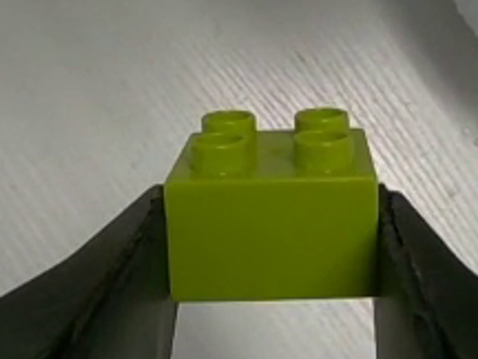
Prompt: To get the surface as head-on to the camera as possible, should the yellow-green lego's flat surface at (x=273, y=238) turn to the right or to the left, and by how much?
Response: turn it to the right by 2 deg

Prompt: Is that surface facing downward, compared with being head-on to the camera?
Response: yes

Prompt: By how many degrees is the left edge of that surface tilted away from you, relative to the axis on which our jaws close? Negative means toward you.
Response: -1

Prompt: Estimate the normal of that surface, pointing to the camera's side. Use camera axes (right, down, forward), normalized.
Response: (-0.07, 0.27, -0.96)

